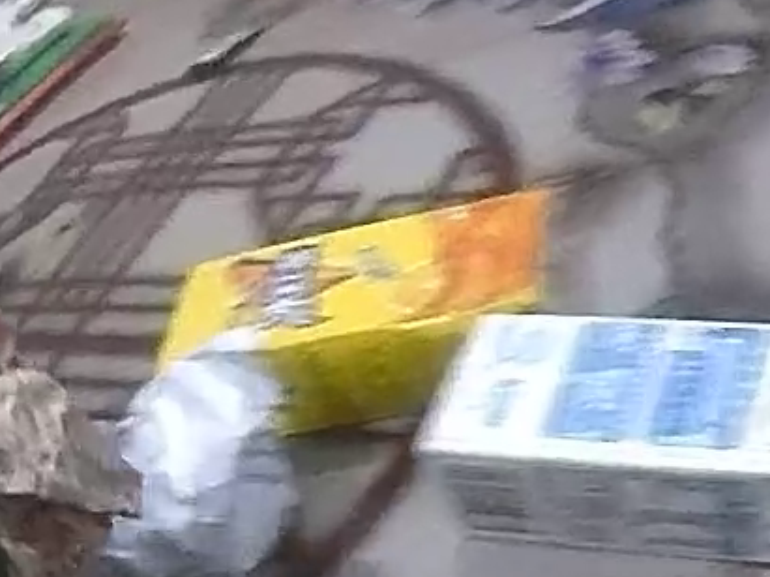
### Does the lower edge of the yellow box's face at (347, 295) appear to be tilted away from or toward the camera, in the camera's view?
toward

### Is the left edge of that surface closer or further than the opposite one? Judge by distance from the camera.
further

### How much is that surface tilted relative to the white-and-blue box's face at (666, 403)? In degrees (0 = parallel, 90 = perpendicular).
3°

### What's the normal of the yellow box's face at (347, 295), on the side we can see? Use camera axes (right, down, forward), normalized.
x=-0.29, y=-0.75, z=-0.59

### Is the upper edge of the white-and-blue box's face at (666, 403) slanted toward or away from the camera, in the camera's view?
away

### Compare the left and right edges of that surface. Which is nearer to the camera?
right

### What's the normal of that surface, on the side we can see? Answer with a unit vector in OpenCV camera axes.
x=-0.34, y=-0.74, z=-0.59

